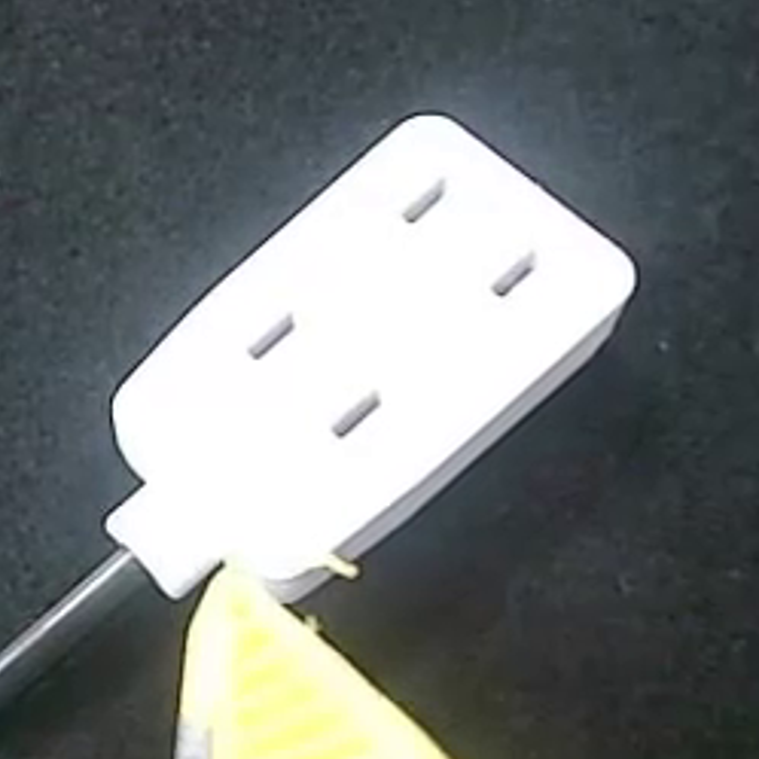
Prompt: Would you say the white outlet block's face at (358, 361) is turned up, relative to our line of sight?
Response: yep

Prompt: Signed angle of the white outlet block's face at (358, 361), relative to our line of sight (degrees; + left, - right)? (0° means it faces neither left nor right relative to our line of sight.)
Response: -3

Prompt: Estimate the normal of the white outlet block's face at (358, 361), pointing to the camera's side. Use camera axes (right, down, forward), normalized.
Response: [0.07, -0.28, -0.96]

